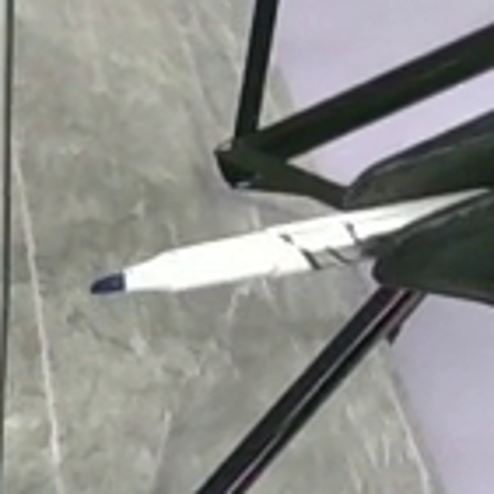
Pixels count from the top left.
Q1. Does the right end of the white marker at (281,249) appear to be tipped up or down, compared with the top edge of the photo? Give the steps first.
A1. Ends: right (480,203); left (92,292)
Result: up

